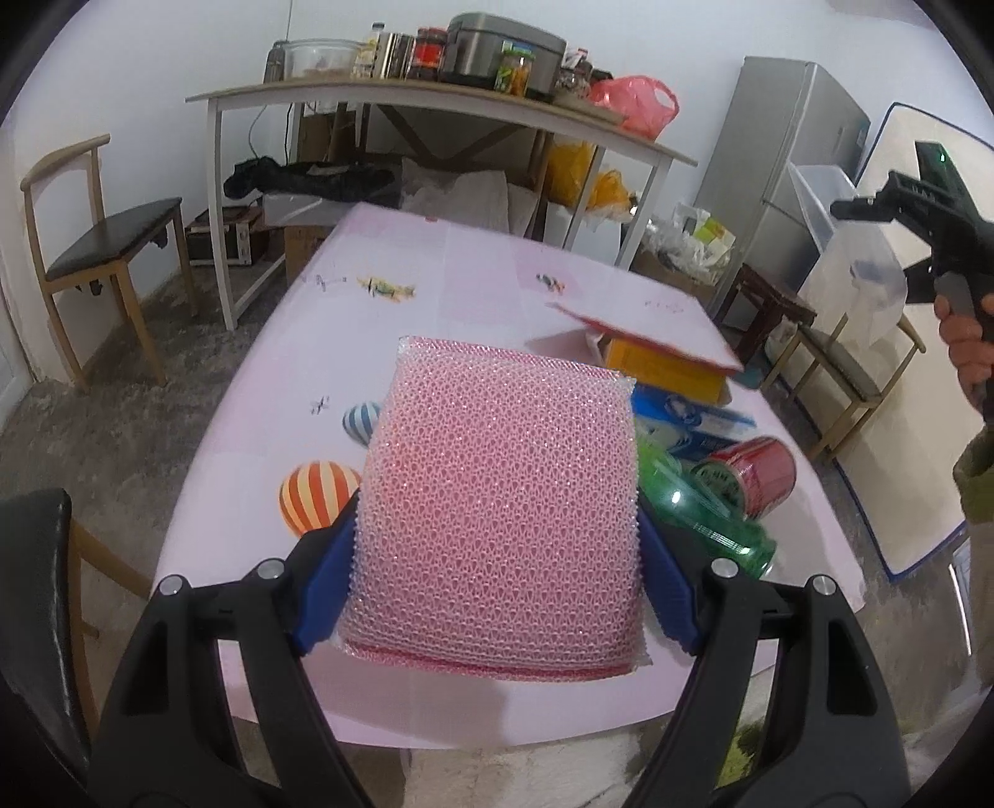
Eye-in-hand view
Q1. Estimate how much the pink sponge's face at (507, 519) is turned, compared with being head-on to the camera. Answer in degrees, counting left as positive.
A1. -6

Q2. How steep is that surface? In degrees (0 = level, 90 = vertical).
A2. 18 deg

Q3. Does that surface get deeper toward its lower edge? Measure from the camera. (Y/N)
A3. N

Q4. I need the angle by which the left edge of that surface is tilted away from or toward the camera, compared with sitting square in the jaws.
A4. Toward the camera by 4 deg

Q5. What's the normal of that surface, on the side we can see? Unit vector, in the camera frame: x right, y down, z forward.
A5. [0.08, -0.50, -0.86]

